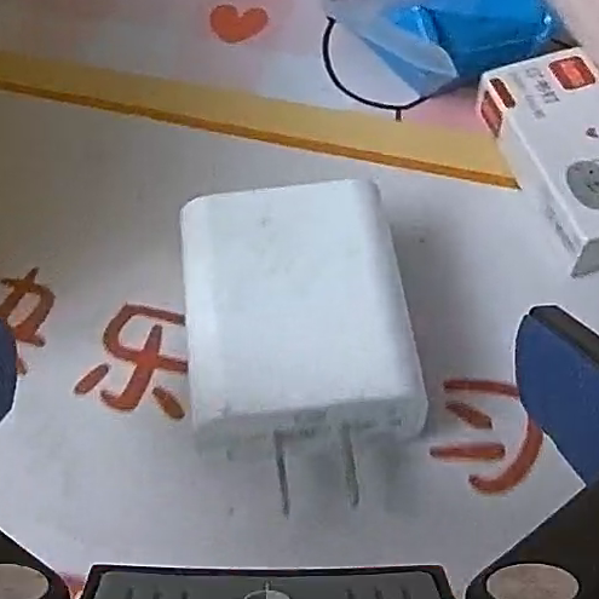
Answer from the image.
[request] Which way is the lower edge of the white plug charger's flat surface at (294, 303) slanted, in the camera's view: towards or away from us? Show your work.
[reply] Normal (right, down, forward): (-0.05, -0.49, -0.87)
Result: towards
